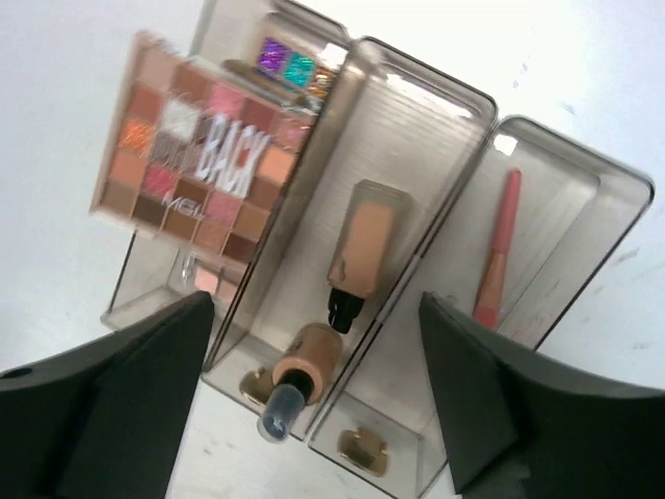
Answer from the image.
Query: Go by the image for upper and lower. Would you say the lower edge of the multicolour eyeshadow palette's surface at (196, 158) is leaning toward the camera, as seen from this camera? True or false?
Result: false
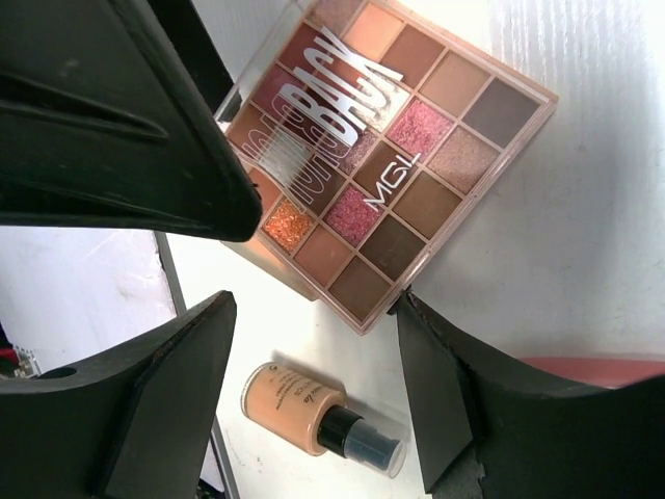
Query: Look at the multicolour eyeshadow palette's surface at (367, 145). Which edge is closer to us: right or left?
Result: right
